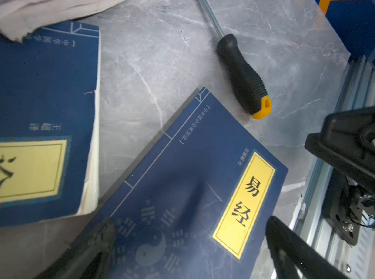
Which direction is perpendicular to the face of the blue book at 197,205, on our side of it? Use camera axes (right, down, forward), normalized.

[0.31, -0.23, -0.92]

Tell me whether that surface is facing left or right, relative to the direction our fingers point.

Right.

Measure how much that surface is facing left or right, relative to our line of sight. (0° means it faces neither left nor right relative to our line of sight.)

Right by 22 deg.

